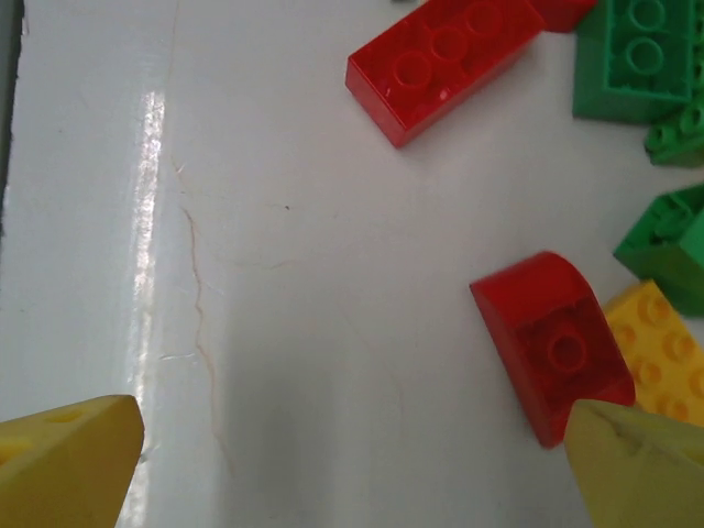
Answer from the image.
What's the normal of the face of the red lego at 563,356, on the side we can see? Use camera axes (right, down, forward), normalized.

[0.02, -0.10, -1.00]

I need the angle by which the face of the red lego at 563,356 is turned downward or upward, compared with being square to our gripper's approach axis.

32° up

